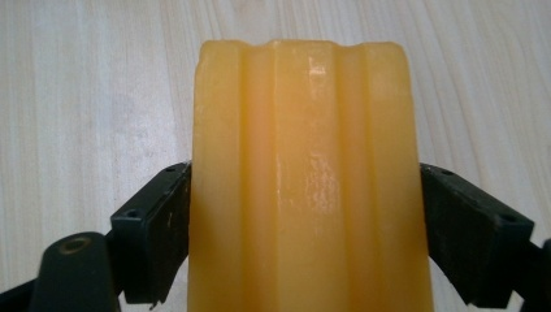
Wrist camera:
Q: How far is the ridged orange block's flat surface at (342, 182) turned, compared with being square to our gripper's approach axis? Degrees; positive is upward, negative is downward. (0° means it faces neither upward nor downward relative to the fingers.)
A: 28
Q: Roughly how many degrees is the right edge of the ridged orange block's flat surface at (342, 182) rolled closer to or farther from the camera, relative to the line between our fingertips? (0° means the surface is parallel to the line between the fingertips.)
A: farther by 3 degrees
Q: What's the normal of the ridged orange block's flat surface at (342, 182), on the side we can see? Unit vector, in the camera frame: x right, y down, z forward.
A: (0.07, -0.17, -0.98)
